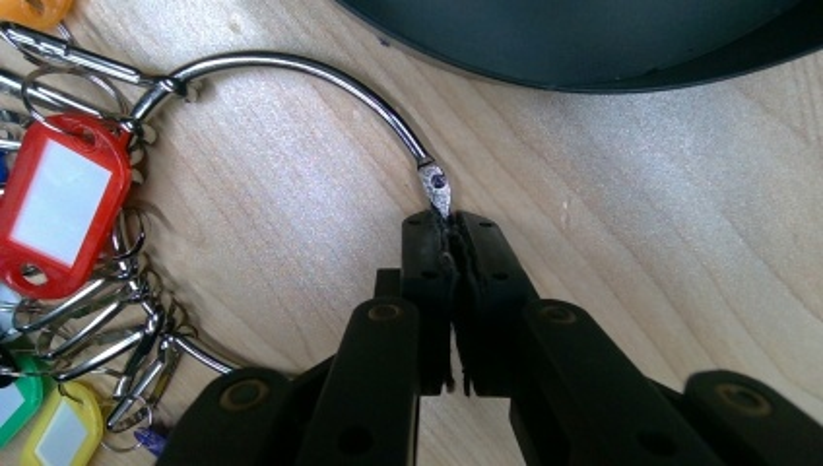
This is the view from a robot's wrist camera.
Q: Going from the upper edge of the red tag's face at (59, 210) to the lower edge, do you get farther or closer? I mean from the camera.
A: farther
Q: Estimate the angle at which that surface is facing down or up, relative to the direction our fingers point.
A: 0°
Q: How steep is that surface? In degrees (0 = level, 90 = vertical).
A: 3°
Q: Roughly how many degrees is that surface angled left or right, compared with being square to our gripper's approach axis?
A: 1° right
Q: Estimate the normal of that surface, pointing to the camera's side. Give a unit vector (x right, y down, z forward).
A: [0.03, 0.32, -0.95]
